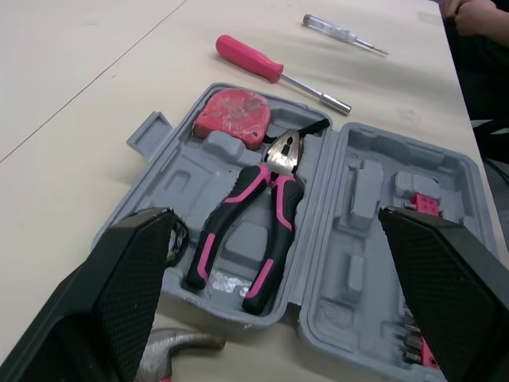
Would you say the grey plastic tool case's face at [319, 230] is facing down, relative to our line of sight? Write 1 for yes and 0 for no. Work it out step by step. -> Normal (right, down, forward): x=0.08, y=-0.63, z=-0.78
Result: 0
